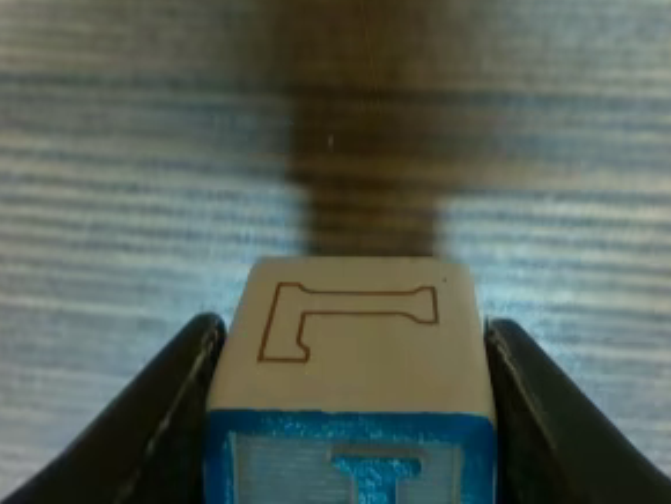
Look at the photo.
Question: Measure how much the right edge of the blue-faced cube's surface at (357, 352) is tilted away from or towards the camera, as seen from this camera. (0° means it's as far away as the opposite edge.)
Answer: away from the camera by 1°

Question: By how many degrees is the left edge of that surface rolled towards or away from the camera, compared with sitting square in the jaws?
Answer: 0°

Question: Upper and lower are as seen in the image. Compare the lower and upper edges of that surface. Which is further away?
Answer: the upper edge

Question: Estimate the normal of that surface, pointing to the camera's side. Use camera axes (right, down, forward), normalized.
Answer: x=0.00, y=-0.87, z=-0.49

